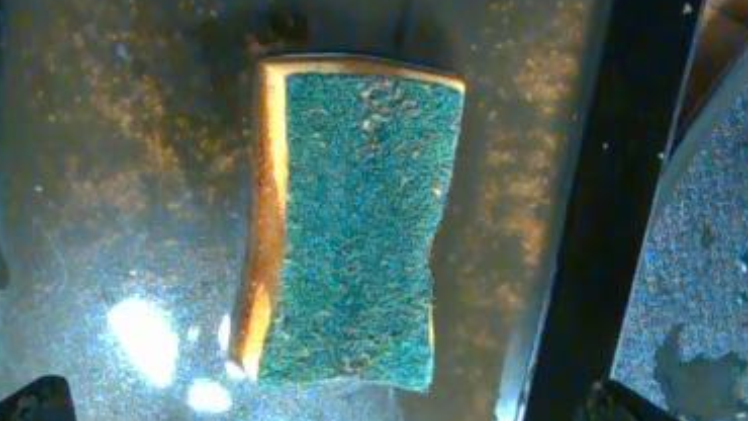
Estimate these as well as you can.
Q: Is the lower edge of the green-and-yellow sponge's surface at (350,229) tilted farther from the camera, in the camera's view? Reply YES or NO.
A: YES
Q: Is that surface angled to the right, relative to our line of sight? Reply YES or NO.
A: YES
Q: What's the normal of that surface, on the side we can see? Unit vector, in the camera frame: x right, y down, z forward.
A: [0.22, 0.26, -0.94]
